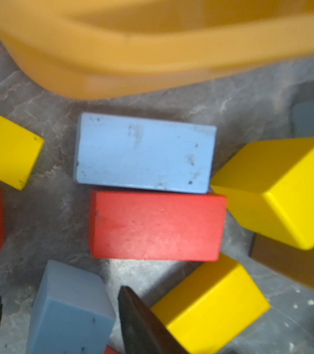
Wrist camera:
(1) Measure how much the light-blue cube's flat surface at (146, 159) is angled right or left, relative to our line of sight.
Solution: 25° right
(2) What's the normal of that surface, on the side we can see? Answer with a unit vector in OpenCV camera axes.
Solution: (0.47, 0.12, -0.88)
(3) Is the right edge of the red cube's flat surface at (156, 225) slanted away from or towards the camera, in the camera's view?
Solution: away
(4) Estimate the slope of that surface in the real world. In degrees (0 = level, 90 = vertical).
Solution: 1°
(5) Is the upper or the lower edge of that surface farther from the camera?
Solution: lower
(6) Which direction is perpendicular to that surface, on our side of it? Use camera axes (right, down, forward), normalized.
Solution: (0.45, 0.12, -0.88)
